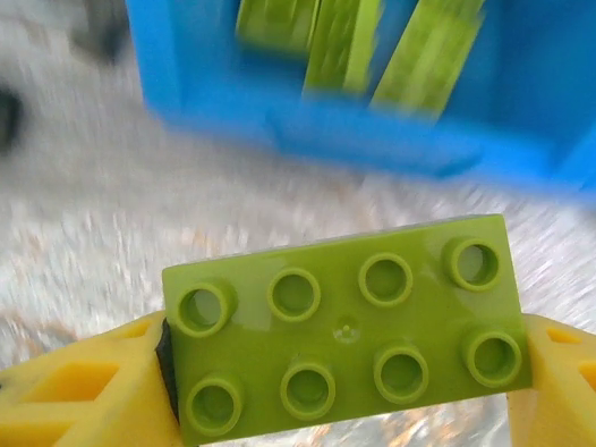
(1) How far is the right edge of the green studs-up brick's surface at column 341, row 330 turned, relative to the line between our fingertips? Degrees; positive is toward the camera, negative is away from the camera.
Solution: -2
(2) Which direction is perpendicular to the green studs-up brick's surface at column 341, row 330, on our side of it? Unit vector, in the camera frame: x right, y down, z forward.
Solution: [-0.08, -0.04, -1.00]
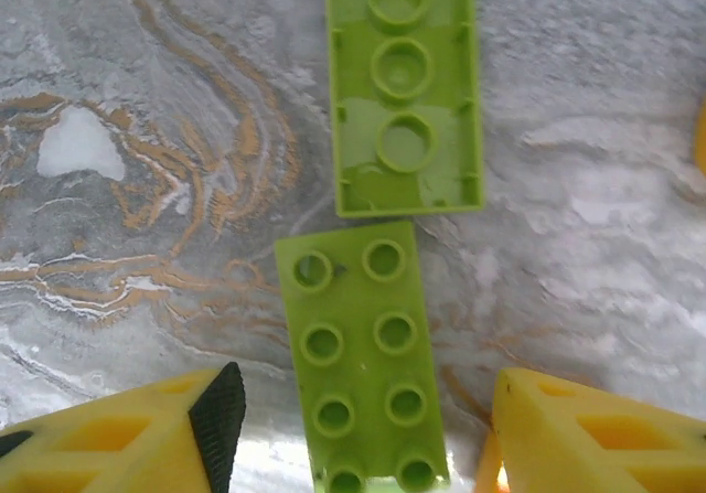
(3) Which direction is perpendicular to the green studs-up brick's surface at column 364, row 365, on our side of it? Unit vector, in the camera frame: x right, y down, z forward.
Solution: [-0.02, 0.07, -1.00]
